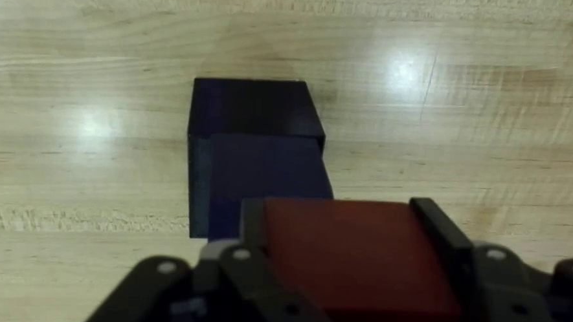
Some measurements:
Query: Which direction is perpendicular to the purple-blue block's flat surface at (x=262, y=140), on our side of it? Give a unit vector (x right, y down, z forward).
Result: (0.07, -0.85, -0.53)
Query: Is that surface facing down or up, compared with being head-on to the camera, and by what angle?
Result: Up by 60 degrees
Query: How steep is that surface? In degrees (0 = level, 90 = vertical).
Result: 90 degrees
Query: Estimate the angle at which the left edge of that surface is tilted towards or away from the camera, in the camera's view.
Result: Towards by 5 degrees
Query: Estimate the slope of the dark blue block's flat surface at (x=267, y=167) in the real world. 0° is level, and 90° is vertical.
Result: 88 degrees
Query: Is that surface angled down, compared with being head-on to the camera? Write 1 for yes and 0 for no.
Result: 0
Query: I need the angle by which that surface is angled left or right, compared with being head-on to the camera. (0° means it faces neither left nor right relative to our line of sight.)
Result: Right by 3 degrees
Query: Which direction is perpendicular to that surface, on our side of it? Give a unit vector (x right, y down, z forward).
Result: (0.06, -0.82, -0.57)
